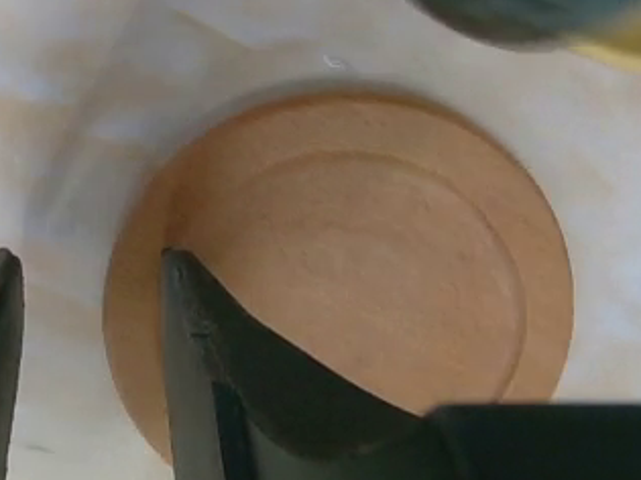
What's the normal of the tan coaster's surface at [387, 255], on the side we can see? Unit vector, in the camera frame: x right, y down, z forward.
(0.20, 0.33, -0.92)
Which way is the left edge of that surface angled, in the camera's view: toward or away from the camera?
toward the camera
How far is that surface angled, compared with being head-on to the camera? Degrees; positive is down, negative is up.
21
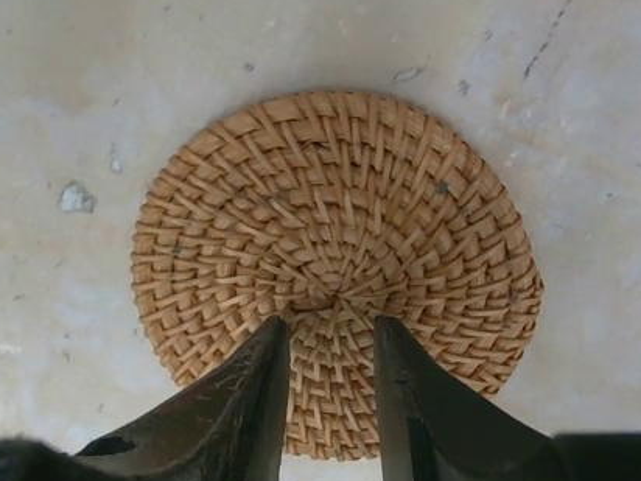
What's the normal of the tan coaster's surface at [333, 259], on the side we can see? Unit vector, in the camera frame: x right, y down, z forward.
(-0.10, 0.33, -0.94)
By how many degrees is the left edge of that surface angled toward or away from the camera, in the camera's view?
away from the camera by 5°
